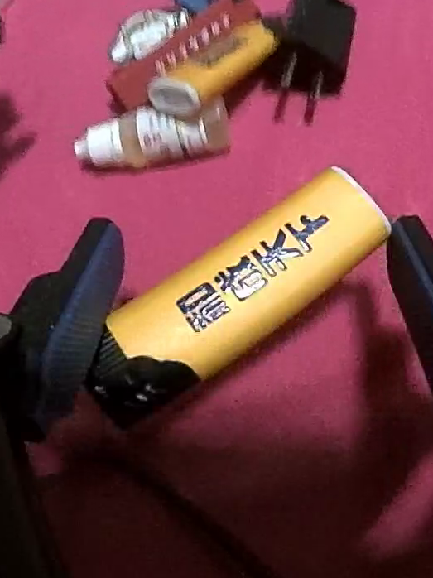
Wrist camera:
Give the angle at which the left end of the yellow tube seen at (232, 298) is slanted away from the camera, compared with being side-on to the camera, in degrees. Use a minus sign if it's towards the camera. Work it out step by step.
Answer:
Ends: left (93, 394); right (365, 191)
Axis, right to left (right, down, forward): [-0.79, 0.60, -0.10]
Result: -7
